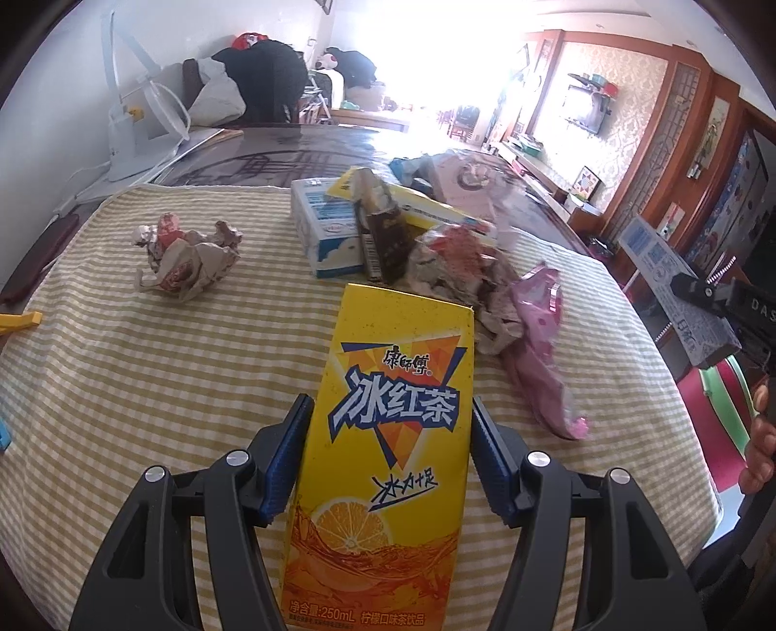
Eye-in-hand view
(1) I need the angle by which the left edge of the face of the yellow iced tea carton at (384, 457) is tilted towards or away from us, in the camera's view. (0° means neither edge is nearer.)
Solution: 7 deg towards us.
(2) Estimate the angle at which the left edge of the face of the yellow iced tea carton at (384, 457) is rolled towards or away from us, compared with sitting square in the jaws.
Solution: 7 deg towards us.
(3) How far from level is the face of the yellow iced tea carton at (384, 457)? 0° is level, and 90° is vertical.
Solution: 12 deg.
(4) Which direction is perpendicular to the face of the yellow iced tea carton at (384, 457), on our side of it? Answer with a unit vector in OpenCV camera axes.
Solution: x=0.13, y=-0.50, z=-0.85
